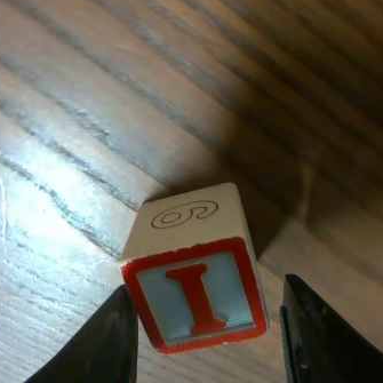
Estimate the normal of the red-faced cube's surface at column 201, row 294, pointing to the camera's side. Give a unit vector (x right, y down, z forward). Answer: [0.00, 0.38, -0.93]
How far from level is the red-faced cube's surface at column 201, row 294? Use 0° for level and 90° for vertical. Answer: 3 deg
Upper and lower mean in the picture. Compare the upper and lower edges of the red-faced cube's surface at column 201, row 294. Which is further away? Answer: lower
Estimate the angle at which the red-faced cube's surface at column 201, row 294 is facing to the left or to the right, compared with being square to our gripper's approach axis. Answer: 1 deg right
